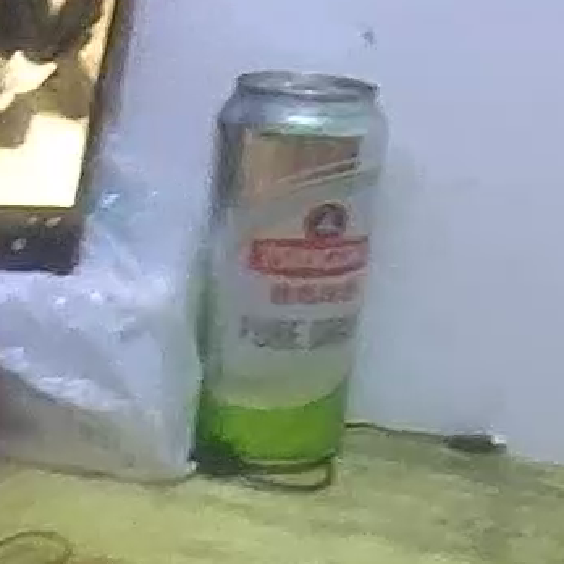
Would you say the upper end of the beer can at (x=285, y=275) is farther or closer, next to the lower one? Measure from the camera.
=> closer
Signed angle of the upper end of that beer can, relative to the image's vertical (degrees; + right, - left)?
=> 6
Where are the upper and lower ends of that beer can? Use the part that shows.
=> (x=308, y=73) and (x=265, y=481)
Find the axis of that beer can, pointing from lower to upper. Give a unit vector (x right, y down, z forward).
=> [0.08, -0.95, -0.29]
